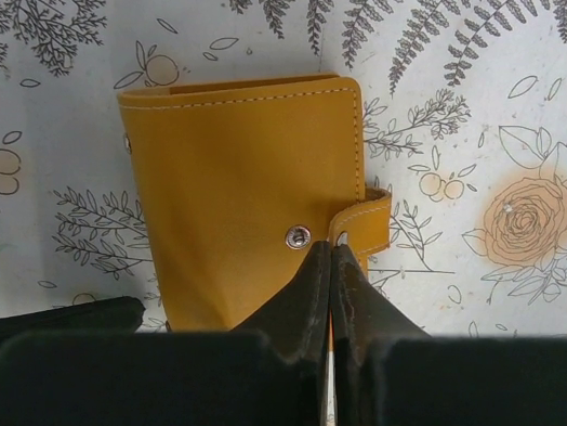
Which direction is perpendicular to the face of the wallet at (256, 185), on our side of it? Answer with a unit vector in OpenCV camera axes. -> [0.06, 0.37, -0.93]
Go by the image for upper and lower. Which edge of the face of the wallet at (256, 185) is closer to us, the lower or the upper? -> The upper edge.
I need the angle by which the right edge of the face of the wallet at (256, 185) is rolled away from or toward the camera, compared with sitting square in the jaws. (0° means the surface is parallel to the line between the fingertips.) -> 9 degrees away from the camera.
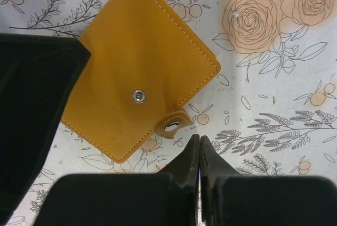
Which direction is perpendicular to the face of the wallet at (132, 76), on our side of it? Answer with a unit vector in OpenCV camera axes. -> [-0.12, 0.38, -0.92]
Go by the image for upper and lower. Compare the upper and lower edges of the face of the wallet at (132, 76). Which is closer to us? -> The upper edge.
